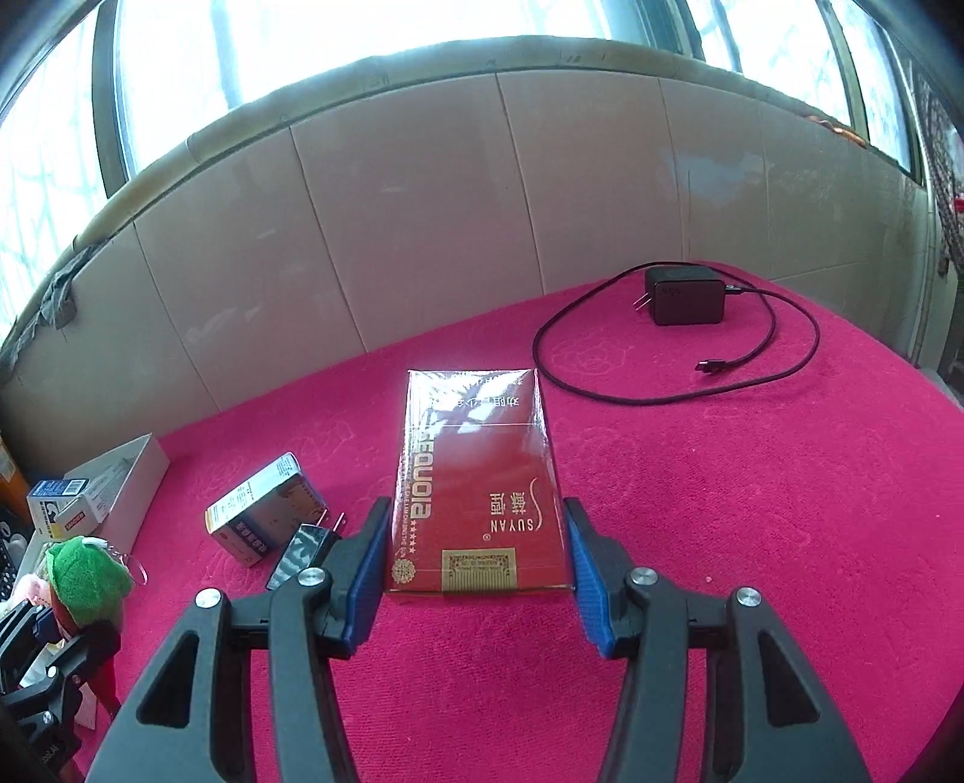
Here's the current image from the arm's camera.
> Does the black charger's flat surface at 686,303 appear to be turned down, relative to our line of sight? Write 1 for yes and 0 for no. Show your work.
Normal (right, down, forward): x=-0.20, y=0.55, z=-0.81
Result: 1
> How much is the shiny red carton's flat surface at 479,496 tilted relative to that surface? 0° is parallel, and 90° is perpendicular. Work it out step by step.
Normal (right, down, forward): x=0.01, y=-0.68, z=-0.73
Other normal: x=-0.20, y=0.55, z=-0.81
Result: 77°
